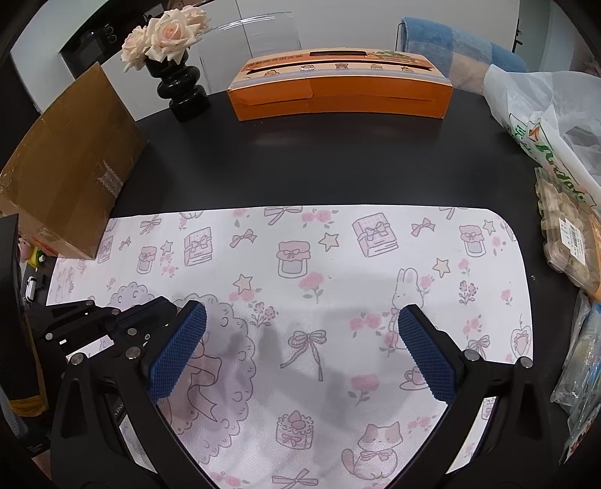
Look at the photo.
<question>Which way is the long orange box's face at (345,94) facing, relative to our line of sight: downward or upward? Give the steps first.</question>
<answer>Normal (right, down, forward): (-0.07, 0.91, -0.42)
Result: down</answer>
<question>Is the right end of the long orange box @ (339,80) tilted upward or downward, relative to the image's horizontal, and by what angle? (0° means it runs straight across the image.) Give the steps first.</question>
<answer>Ends: right (452,95); left (226,90)
Result: down by 1 degree</answer>
